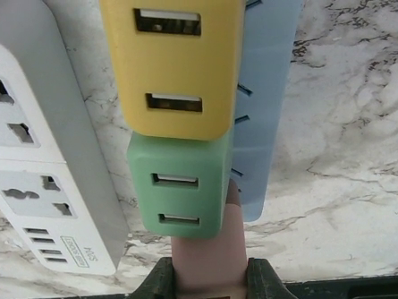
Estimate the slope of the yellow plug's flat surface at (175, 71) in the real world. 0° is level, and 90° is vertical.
3 deg
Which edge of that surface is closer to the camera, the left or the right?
right
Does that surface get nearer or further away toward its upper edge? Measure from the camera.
nearer
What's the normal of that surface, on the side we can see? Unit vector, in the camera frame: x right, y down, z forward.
[-0.08, 0.68, -0.73]
